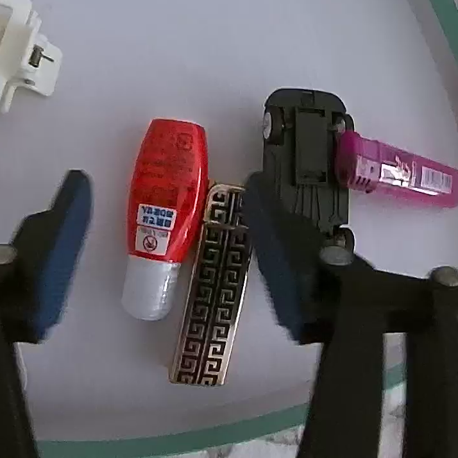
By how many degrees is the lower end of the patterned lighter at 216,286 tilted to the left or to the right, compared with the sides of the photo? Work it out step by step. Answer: Ends: lower 198,386; upper 230,184
Result: 9 deg left
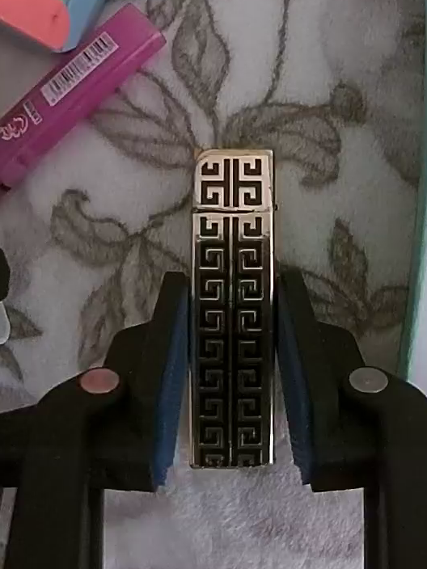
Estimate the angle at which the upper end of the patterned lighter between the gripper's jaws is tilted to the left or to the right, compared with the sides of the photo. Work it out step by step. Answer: Ends: upper 233,150; lower 231,468
Result: 0 deg
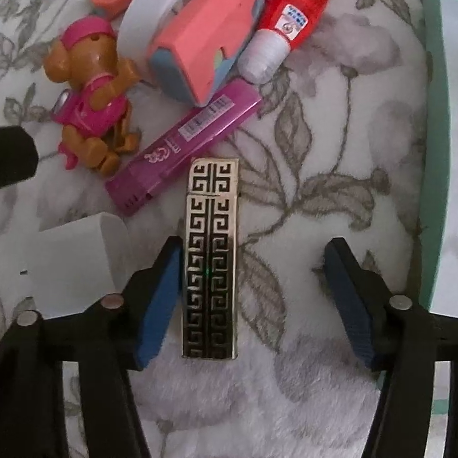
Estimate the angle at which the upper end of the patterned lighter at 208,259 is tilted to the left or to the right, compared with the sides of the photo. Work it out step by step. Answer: Ends: upper 214,158; lower 207,359
Result: 2 deg right
